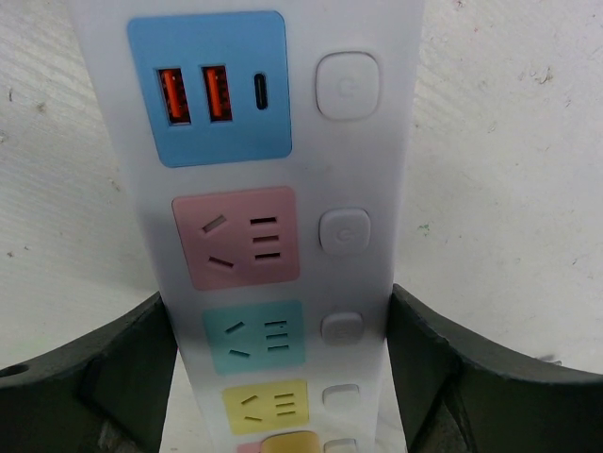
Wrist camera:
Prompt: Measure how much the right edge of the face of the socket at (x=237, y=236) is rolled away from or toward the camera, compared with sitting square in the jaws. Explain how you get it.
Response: Normal (right, down, forward): [0.10, 0.51, -0.85]
Line between the fingertips: [1.00, 0.00, 0.00]
Result: away by 6 degrees

